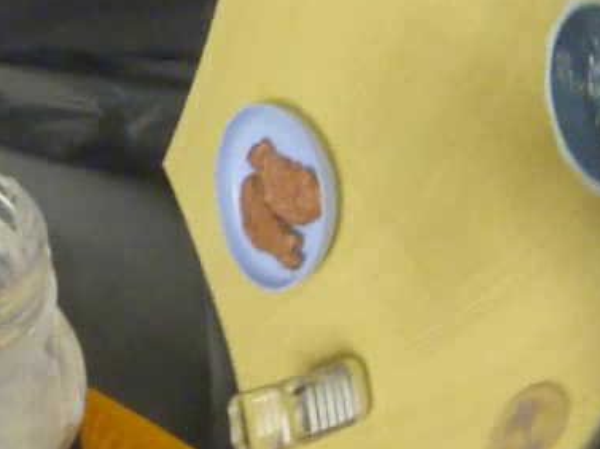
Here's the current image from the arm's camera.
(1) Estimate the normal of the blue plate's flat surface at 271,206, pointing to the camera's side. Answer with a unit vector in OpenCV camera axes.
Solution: (-0.78, 0.08, -0.62)
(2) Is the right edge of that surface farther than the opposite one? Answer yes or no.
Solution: No
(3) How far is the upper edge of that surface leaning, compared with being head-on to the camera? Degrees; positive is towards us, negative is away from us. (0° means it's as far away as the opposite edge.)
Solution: 6
